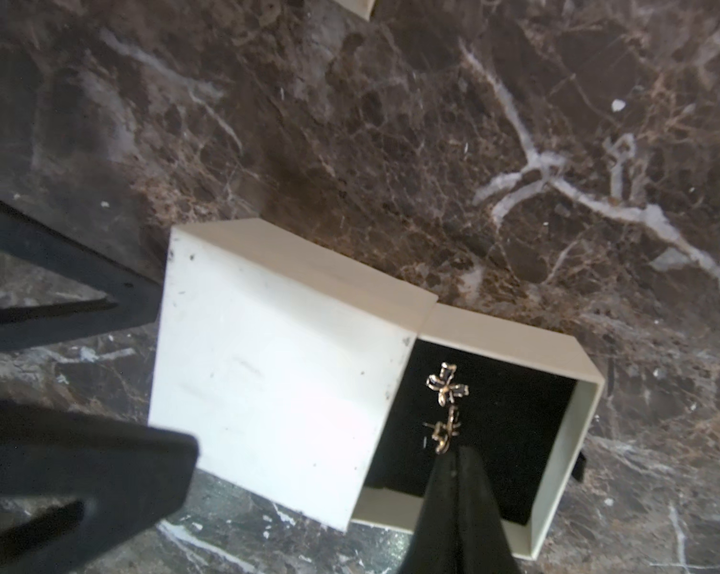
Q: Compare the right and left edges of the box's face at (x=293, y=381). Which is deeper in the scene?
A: Left
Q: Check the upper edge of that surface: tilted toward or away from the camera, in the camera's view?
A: Toward
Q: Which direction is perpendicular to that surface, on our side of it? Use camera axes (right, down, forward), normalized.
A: [-0.37, 0.24, -0.90]
